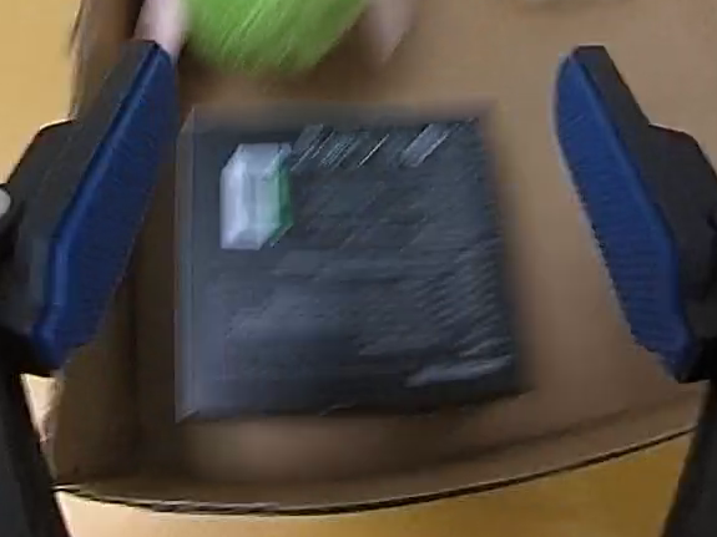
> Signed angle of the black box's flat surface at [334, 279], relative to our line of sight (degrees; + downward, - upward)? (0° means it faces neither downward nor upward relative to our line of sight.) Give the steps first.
Normal (right, down, forward): [0.02, -0.17, -0.98]
Result: -9
